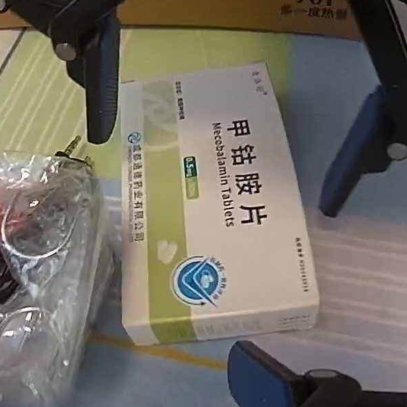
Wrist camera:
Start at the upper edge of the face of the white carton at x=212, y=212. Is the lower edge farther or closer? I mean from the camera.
Closer.

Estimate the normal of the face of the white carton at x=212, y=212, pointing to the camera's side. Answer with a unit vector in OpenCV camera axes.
[-0.08, -0.52, -0.85]

